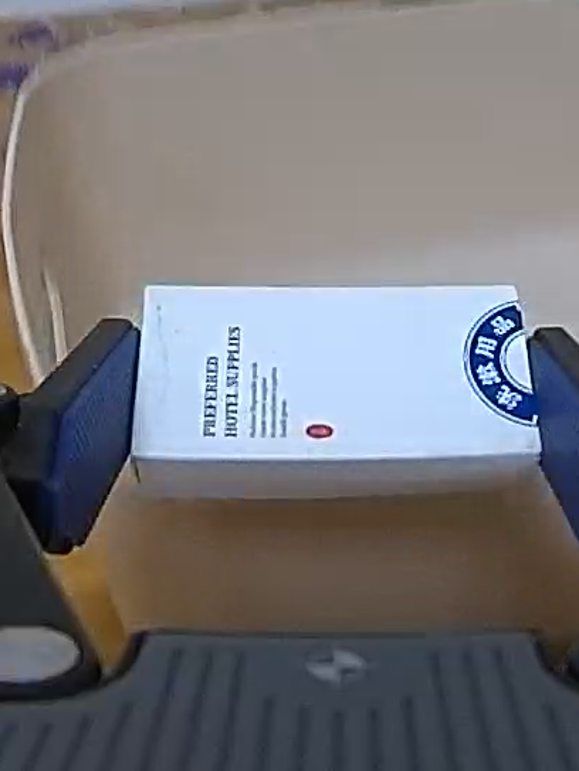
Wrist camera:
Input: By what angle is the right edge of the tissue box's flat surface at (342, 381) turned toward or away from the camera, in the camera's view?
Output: 2 degrees away
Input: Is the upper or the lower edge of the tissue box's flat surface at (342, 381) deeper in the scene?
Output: upper
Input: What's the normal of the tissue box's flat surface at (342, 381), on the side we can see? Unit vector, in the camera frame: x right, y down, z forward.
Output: (-0.01, -0.52, -0.86)
